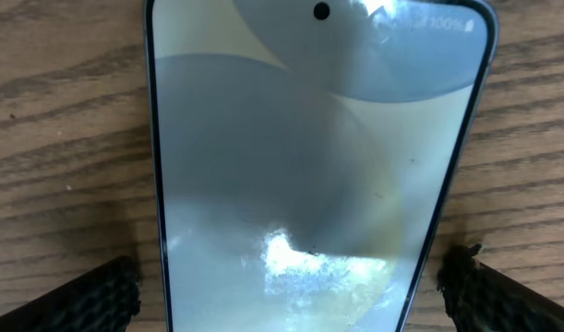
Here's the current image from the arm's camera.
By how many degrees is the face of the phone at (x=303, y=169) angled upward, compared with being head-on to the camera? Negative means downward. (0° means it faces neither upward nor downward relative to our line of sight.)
-23

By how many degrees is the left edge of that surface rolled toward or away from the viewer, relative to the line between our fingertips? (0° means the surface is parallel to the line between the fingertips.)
2 deg away from the viewer

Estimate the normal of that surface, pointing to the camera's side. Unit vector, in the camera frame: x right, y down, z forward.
x=-0.03, y=0.38, z=-0.92

